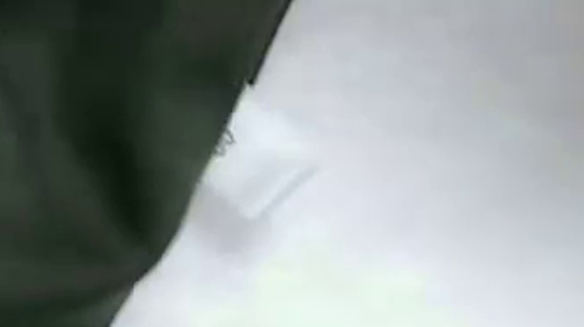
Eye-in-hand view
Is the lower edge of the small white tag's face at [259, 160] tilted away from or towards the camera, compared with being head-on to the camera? away
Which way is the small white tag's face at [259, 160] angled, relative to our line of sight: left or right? right
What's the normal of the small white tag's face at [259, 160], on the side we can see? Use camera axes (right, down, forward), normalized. [0.33, 0.26, -0.91]
